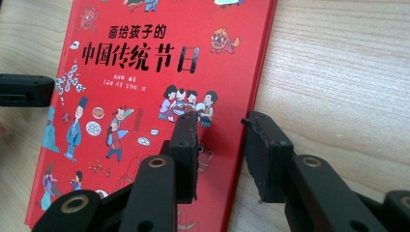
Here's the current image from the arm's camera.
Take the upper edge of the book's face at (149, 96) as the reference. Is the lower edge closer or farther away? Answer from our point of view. Closer
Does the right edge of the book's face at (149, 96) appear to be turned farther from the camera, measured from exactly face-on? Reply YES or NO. NO
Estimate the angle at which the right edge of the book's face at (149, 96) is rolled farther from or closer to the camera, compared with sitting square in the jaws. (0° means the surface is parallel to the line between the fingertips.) 26 deg closer
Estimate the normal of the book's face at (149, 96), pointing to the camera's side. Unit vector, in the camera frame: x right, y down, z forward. x=-0.43, y=-0.11, z=-0.90
